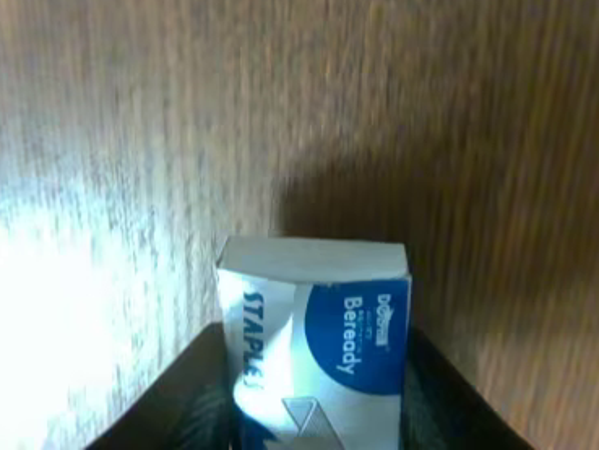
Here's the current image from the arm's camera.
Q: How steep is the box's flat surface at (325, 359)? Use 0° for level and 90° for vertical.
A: 4°
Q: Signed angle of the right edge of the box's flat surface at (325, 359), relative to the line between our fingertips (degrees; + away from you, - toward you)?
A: 0
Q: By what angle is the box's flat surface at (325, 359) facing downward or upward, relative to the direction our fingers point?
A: 9° up
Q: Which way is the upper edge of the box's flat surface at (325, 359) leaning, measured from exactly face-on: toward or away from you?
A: toward
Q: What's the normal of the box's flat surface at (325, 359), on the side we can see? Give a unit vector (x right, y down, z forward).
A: (-0.03, 0.40, -0.92)
